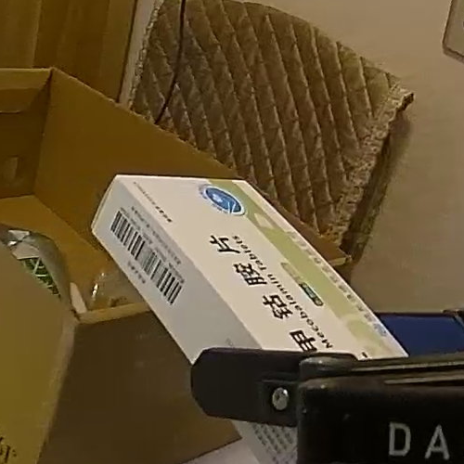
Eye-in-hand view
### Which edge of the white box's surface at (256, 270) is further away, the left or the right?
right

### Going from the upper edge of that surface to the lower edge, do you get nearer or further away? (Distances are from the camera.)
nearer

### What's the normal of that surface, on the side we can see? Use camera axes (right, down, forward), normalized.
[0.45, -0.78, -0.43]

